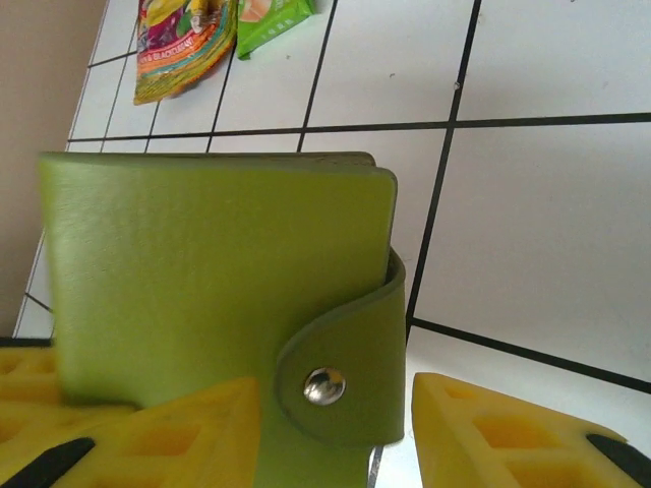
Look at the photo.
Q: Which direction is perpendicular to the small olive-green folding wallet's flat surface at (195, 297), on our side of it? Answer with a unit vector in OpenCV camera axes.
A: (0.03, 0.20, -0.98)
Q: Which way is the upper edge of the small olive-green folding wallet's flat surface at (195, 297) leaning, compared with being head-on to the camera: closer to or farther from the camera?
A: closer
